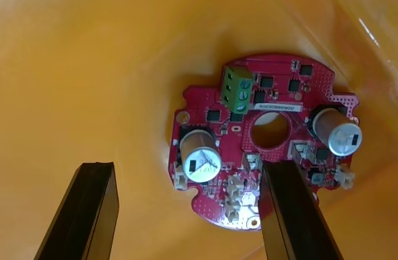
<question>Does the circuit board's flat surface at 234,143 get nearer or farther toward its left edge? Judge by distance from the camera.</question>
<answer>Nearer</answer>
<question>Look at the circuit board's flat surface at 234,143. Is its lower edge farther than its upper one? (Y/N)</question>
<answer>Y</answer>
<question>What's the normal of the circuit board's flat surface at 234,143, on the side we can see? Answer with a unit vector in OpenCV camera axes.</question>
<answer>(0.14, 0.49, -0.86)</answer>
